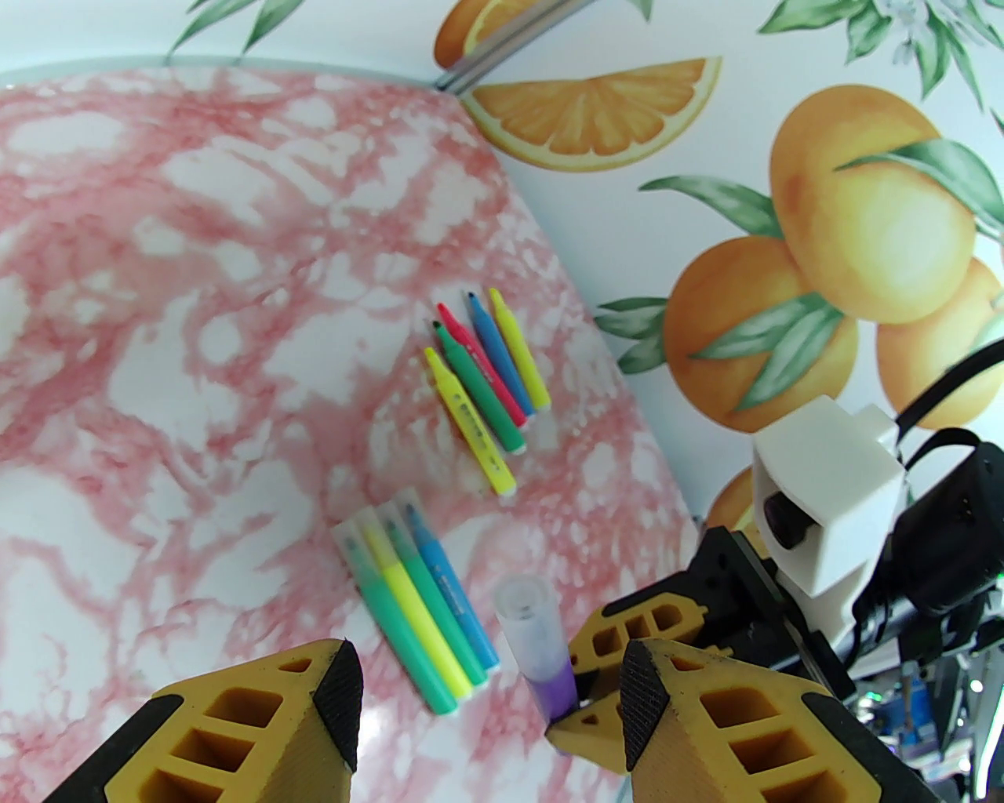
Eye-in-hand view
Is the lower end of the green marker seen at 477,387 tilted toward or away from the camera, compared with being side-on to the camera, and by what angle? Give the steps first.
Ends: lower 520,453; upper 435,321
Axis, upper to lower (right, down, forward): (0.53, 0.83, 0.17)
Result: away by 7 degrees
